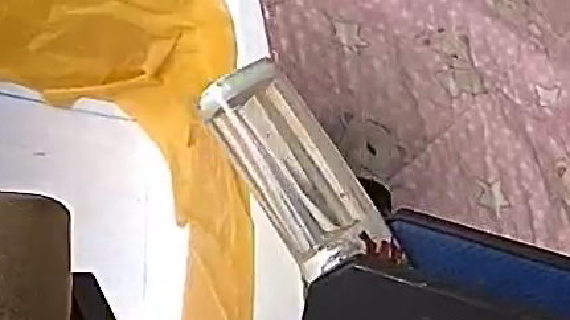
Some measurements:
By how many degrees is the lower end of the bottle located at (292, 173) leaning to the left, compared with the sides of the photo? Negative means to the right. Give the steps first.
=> Ends: lower (355, 275); upper (226, 72)
Result: -32
